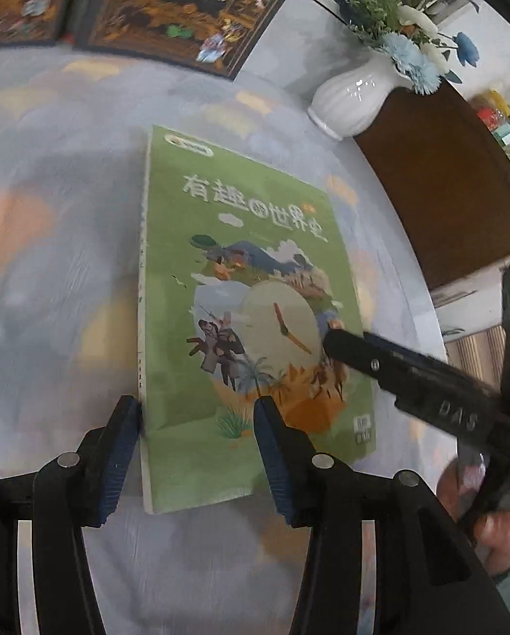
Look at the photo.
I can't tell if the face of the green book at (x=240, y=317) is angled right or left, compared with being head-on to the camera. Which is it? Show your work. Normal (right, down, forward): [0.56, -0.32, -0.77]
Result: right
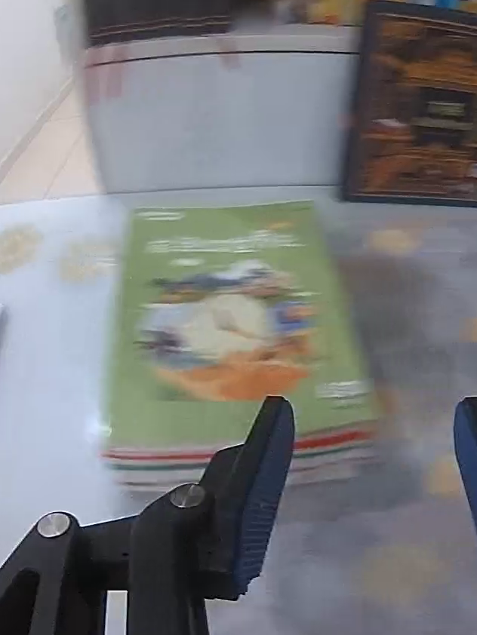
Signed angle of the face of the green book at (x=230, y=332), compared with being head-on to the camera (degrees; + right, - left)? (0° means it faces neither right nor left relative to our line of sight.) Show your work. Normal (right, down, forward): [-0.06, -0.63, -0.77]
Result: -5
